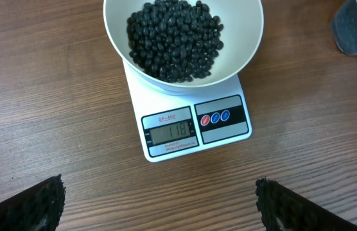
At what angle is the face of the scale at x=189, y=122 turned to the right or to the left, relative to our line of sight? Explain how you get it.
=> Normal (right, down, forward): x=0.15, y=-0.08, z=-0.99
Result: 11° to the right
